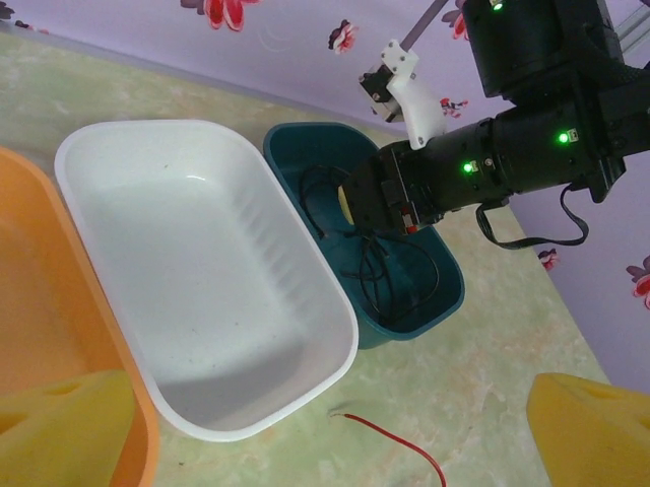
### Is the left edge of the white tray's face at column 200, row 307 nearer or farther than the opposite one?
Nearer

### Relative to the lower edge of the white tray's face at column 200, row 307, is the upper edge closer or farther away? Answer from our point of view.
Farther away

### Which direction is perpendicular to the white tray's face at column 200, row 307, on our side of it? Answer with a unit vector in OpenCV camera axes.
[0.51, -0.51, -0.70]

